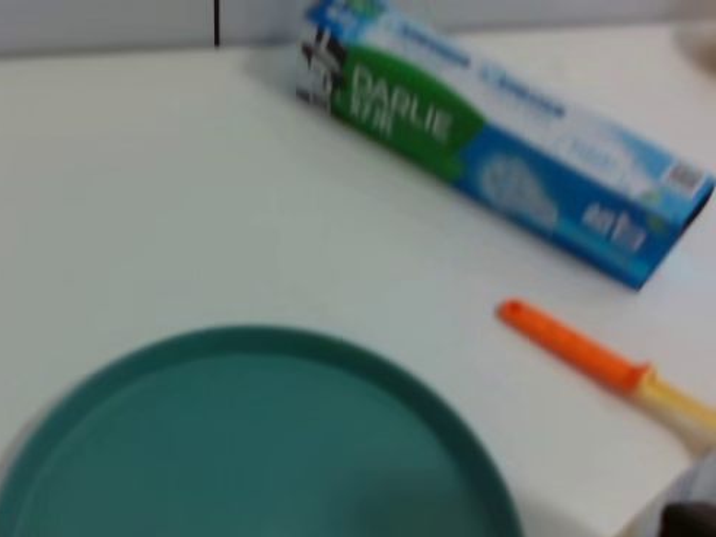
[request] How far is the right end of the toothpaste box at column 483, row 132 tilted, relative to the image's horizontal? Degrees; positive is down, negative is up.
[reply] 28
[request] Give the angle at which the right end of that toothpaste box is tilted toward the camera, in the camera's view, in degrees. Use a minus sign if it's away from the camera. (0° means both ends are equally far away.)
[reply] 17
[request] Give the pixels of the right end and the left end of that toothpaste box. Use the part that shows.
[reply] column 681, row 238 and column 298, row 30
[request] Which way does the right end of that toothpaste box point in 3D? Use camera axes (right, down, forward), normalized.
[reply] x=0.79, y=0.52, z=-0.32
